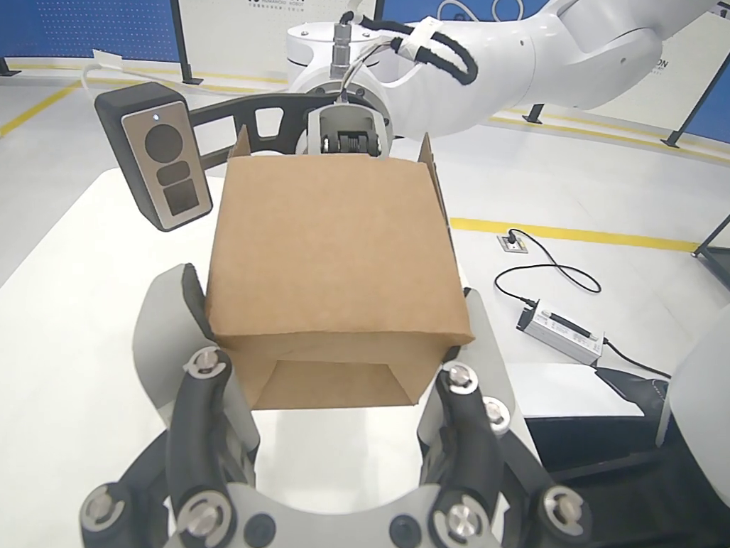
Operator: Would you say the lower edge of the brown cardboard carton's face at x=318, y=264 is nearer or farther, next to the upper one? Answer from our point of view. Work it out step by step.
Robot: Normal (right, down, forward): (0.09, -0.54, -0.84)
Result: nearer
